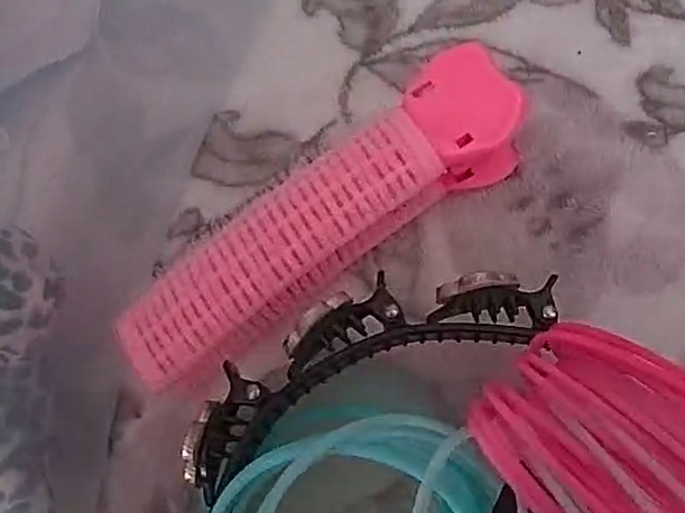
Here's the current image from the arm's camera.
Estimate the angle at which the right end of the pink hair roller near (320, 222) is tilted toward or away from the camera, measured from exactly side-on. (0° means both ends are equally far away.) away by 3 degrees
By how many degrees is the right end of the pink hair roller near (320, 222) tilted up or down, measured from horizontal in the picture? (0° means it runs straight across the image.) up by 36 degrees
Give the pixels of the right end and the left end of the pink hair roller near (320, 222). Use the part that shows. (521, 90) and (134, 372)
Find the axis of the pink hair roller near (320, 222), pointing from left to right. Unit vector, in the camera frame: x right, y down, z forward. [0.82, -0.57, 0.04]
